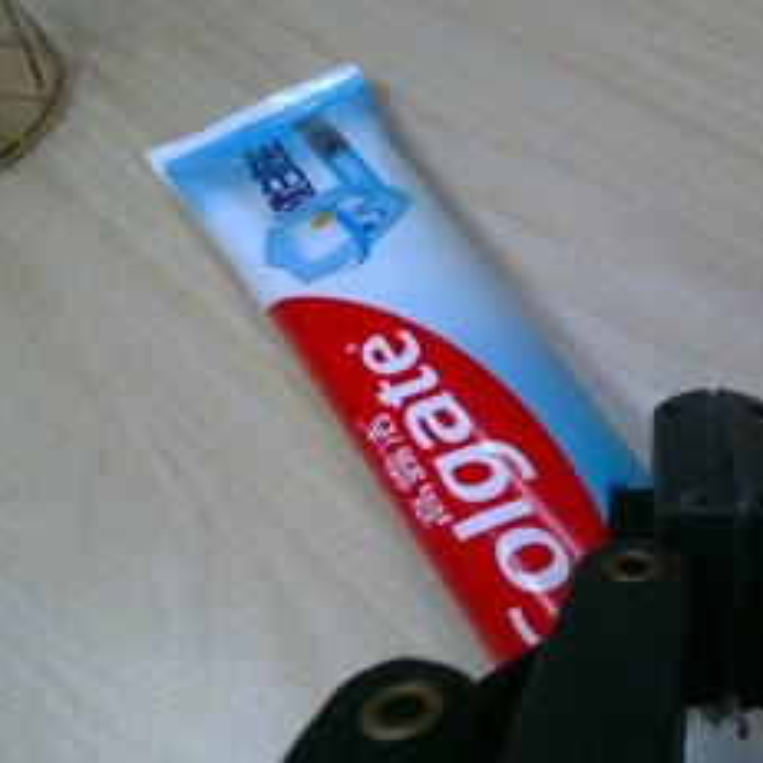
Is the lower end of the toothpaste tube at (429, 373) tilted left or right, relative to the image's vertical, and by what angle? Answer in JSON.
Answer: {"direction": "right", "degrees": 35}
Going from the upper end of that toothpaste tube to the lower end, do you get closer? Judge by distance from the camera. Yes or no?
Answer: yes
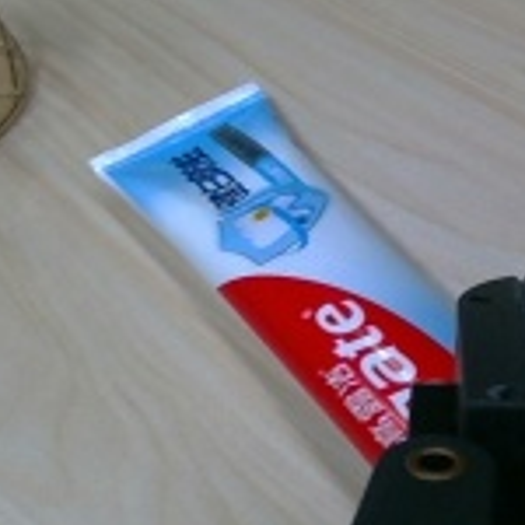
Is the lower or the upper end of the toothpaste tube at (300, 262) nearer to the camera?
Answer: the lower end
